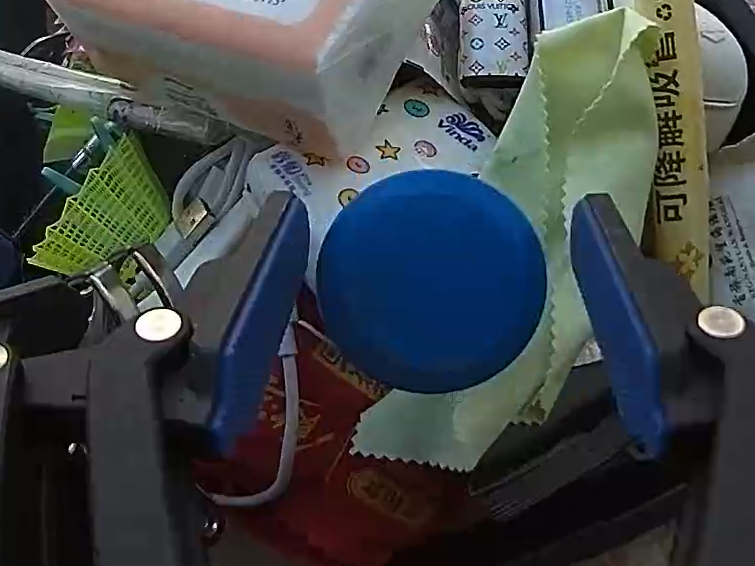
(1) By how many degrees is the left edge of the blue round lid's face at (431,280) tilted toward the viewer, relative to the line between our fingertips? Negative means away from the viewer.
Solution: 1
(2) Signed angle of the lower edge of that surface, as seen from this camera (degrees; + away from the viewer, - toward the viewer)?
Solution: 6
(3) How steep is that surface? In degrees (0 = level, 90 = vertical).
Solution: 16 degrees.
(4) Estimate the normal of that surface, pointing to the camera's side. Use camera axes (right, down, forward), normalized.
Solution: [-0.08, 0.11, -0.99]
